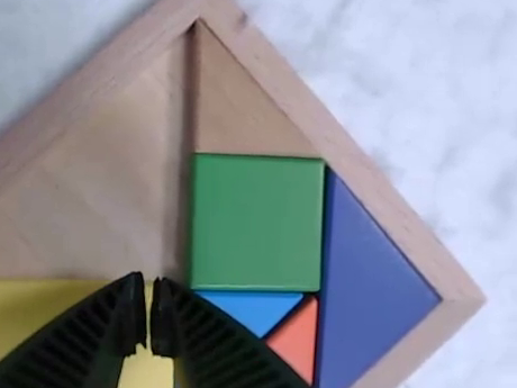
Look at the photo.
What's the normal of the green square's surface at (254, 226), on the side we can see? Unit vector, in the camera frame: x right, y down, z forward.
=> x=0.29, y=-0.05, z=-0.96
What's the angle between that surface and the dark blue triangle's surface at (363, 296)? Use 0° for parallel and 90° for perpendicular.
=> 2°
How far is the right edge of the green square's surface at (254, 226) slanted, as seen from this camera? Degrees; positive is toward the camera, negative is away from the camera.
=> -16
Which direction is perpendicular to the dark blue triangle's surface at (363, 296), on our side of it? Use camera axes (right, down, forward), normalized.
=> x=0.30, y=-0.02, z=-0.95
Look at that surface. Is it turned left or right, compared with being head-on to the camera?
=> right
